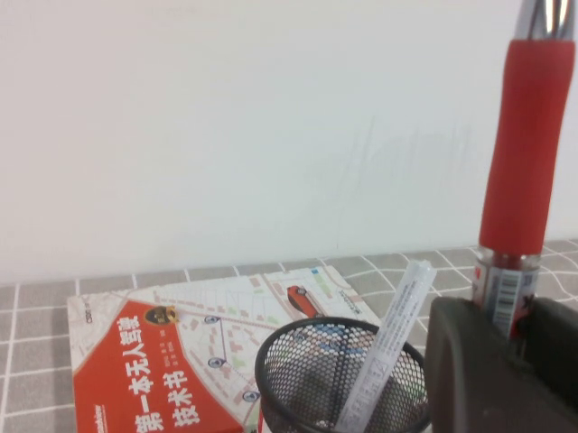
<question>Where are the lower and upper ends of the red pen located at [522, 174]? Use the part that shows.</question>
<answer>[495, 334] and [550, 0]</answer>
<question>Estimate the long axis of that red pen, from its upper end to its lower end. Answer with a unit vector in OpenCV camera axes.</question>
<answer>[-0.04, 0.96, 0.28]</answer>
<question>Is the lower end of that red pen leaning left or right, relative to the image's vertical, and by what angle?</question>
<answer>9° left</answer>
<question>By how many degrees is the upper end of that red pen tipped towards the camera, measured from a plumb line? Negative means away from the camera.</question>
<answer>-5</answer>
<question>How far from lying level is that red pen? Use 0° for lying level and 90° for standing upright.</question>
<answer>81°</answer>
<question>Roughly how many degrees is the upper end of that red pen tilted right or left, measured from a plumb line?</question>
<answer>7° left</answer>
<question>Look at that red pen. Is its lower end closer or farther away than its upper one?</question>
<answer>farther away</answer>
